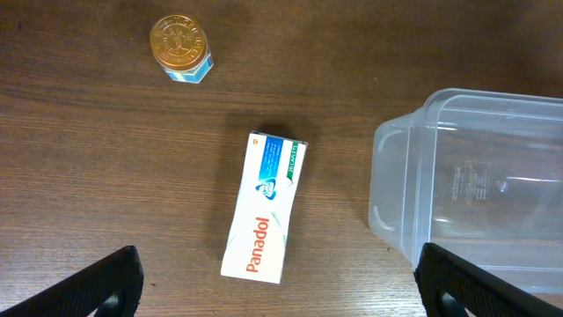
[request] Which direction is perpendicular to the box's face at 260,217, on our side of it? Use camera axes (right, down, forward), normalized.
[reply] [0.10, 0.02, -1.00]
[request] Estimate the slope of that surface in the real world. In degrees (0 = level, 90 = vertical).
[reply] 3 degrees
